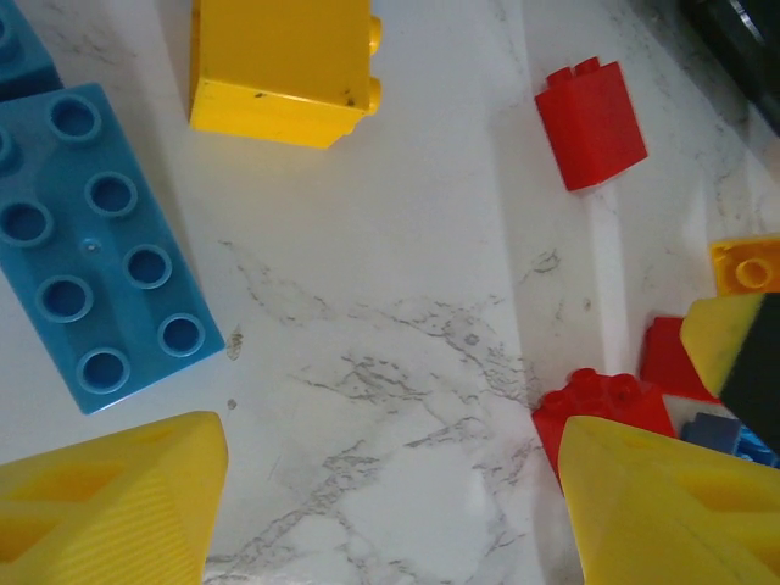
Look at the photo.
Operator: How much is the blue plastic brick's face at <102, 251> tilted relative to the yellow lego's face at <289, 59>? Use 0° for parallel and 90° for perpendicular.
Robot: 4 degrees.
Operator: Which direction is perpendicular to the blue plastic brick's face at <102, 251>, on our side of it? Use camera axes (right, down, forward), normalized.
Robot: (0.49, -0.04, -0.87)
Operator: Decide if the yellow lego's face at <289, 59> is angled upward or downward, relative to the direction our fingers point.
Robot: Up.
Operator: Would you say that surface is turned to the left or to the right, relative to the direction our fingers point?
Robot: Right.
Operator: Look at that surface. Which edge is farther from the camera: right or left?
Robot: Right.
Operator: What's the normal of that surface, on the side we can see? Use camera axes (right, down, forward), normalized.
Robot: (0.44, -0.01, -0.90)
